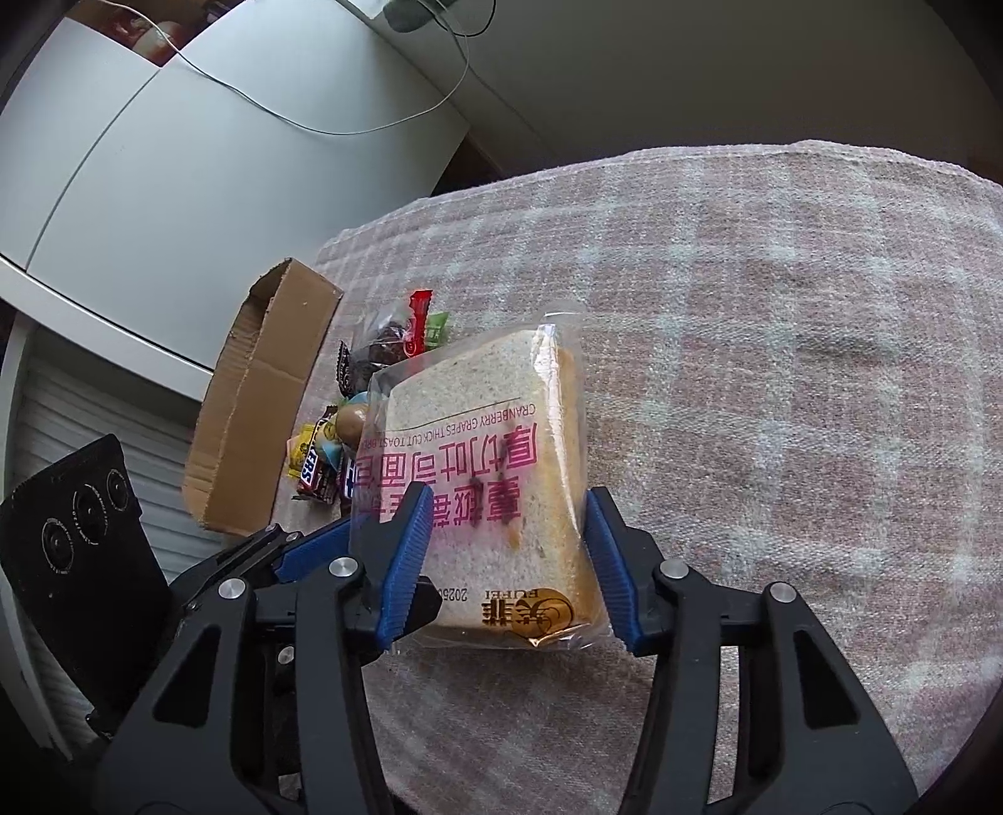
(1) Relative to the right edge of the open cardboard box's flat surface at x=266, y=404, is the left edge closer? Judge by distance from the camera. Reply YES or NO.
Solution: YES
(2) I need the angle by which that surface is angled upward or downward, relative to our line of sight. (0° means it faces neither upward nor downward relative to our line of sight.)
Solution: downward by 4°
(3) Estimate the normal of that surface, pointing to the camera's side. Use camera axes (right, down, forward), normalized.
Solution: (0.85, 0.06, -0.52)
